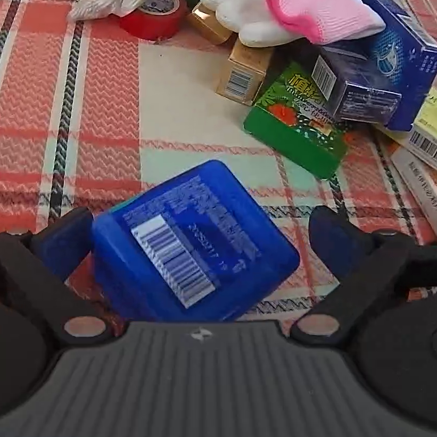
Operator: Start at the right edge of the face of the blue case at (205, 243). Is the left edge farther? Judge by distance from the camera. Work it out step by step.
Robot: Normal (right, down, forward): x=0.22, y=-0.33, z=-0.92
Result: No.
